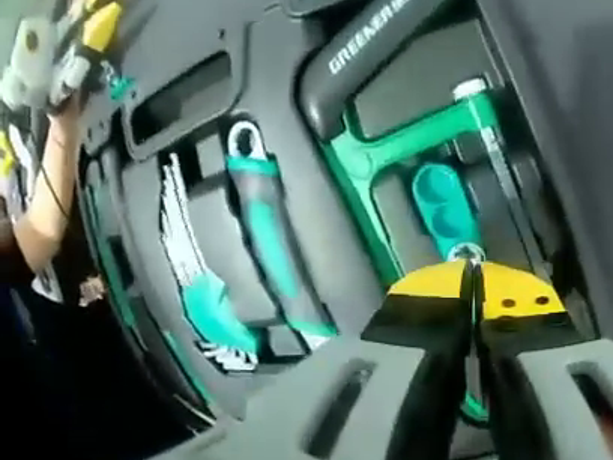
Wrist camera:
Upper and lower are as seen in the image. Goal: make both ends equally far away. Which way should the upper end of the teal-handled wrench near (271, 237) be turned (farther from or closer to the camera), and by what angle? Turn it farther from the camera by 5°.
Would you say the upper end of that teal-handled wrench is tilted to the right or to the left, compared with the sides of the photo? Left.
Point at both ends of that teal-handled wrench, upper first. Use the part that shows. (242, 120) and (320, 346)
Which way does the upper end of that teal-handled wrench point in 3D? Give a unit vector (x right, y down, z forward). (-0.31, -0.95, -0.08)
